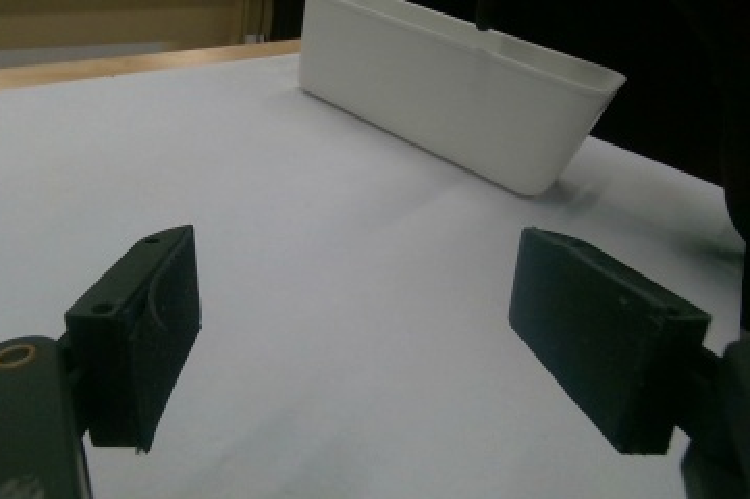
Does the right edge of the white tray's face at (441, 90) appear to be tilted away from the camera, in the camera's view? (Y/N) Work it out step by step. Normal (right, down, forward): (-0.53, 0.43, -0.73)
Result: N
